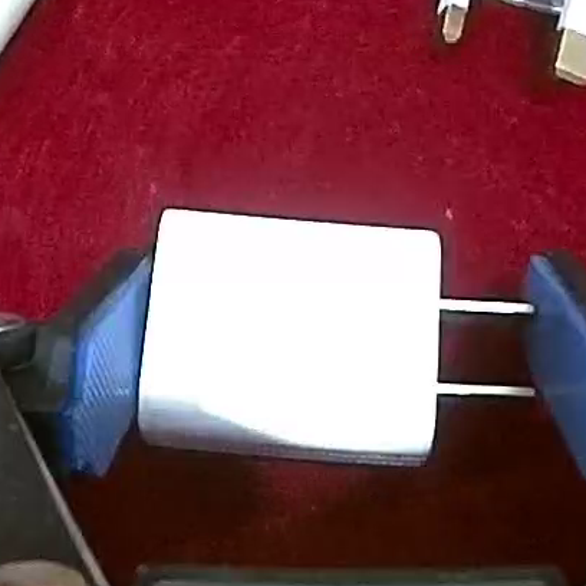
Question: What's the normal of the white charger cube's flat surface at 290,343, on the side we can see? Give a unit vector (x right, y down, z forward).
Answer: [0.06, -0.38, -0.92]

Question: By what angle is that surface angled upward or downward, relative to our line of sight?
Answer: 19 deg upward.

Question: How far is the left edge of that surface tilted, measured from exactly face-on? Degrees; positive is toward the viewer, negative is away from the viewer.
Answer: 4

